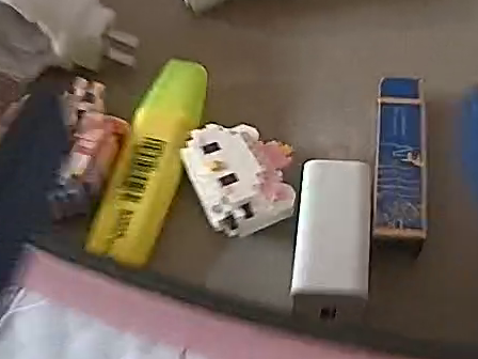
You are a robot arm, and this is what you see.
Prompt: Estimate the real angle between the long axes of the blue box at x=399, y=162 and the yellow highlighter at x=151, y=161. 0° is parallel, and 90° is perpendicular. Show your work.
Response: Ends: lower x=396, y=246; upper x=401, y=77
Axis, upper to lower (right, down, forward): x=-0.18, y=0.84, z=-0.51
Other ends: upper x=191, y=60; lower x=111, y=262
Other axis, lower to upper: x=0.26, y=-0.86, z=0.44
Result: 6 deg

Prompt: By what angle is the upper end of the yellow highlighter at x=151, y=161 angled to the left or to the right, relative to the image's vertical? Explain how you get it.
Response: Ends: upper x=191, y=60; lower x=111, y=262
Result: 22 deg right

